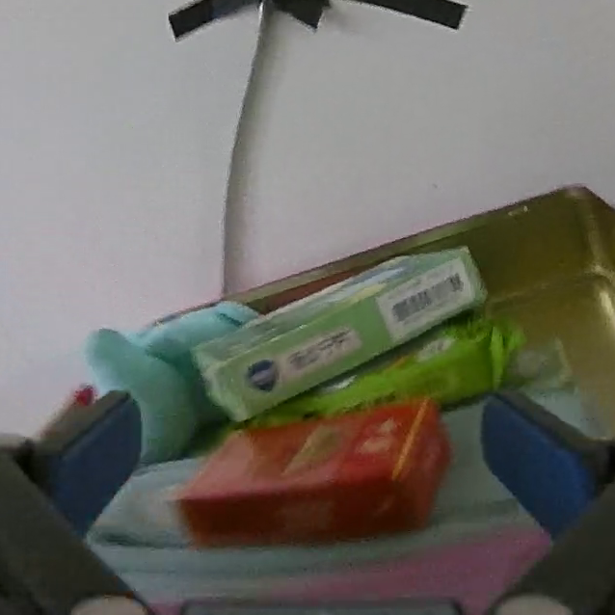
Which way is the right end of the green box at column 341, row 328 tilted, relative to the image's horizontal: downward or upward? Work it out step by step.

Ends: right column 475, row 265; left column 207, row 389
Result: upward

